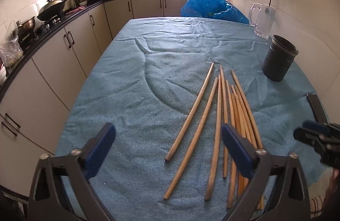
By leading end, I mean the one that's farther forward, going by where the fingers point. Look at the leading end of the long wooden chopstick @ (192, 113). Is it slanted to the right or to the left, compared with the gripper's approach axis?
Right.

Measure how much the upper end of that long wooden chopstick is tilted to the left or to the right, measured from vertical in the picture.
Right by 26 degrees.

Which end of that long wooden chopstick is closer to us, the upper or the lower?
Lower.

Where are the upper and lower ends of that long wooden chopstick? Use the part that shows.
(214, 63) and (166, 161)

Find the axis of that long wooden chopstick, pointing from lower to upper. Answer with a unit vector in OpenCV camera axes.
x=0.46, y=-0.75, z=0.48

